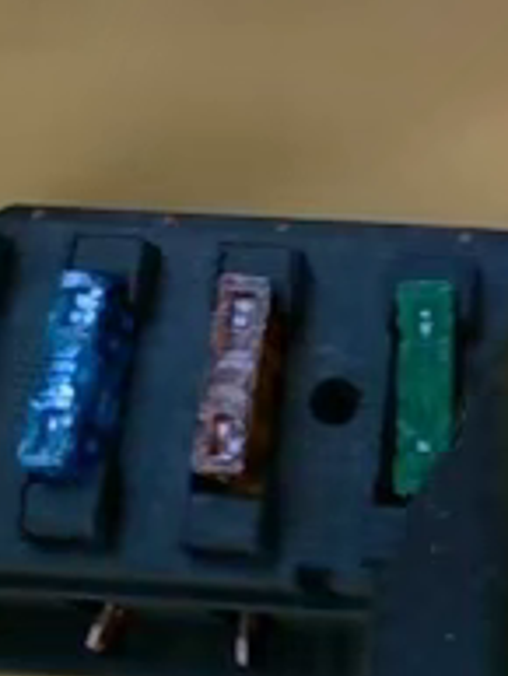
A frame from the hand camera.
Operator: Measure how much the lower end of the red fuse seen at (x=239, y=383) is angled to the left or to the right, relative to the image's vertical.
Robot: to the left by 6°
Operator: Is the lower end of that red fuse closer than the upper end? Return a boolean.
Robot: true
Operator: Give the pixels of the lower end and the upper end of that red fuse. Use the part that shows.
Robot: (x=228, y=495) and (x=251, y=275)
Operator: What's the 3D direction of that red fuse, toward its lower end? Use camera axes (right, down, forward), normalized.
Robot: [-0.08, 0.93, -0.35]
